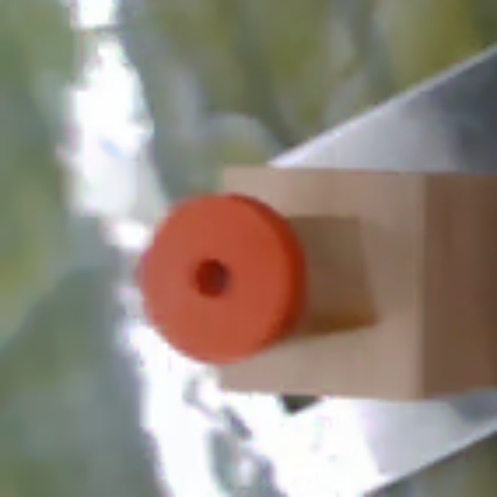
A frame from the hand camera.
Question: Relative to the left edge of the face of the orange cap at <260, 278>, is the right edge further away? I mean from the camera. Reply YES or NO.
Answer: NO

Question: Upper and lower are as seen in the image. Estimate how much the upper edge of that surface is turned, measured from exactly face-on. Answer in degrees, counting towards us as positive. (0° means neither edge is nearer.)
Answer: 1

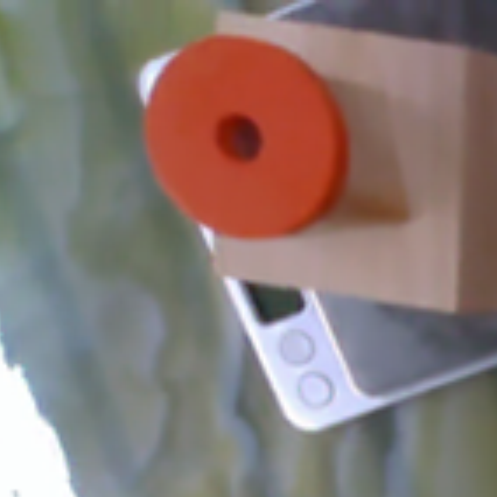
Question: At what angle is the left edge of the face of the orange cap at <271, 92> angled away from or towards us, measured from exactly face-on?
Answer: Away from us by 27°

